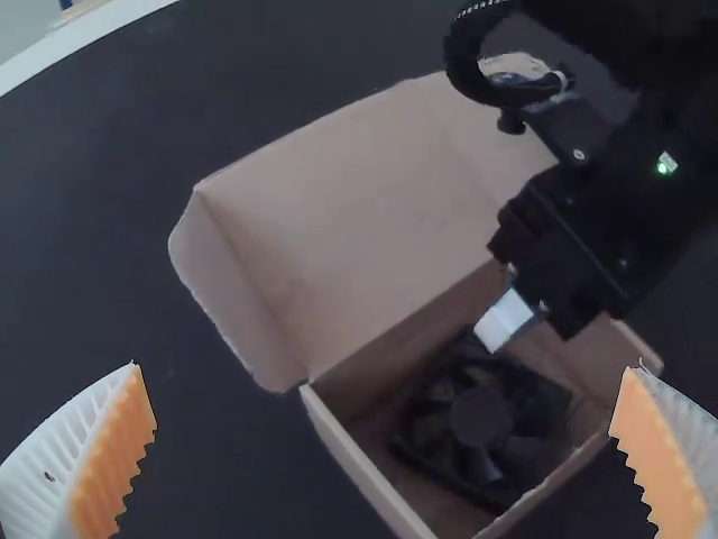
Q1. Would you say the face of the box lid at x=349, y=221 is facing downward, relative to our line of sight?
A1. No

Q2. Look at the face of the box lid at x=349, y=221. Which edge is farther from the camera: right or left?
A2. Right

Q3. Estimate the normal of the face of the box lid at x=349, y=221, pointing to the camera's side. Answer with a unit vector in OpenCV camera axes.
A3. x=0.23, y=-0.16, z=-0.96

